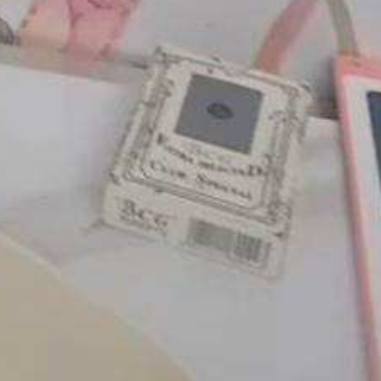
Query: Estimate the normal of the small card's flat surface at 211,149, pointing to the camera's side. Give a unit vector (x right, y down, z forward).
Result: [0.15, -0.75, -0.65]
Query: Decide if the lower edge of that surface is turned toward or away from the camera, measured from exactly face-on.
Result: Toward the camera.
